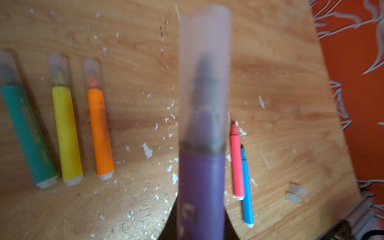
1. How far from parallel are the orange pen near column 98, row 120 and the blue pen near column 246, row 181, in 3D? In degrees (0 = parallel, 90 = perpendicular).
13 degrees.
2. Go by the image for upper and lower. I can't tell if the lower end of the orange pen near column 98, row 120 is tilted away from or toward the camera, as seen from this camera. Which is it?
Toward the camera.
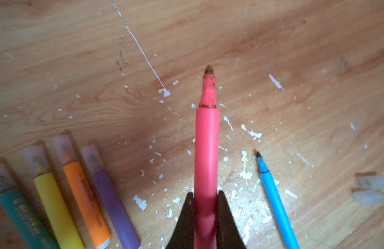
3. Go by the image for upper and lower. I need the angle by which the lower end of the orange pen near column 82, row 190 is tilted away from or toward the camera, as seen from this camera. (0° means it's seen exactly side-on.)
8 degrees toward the camera.
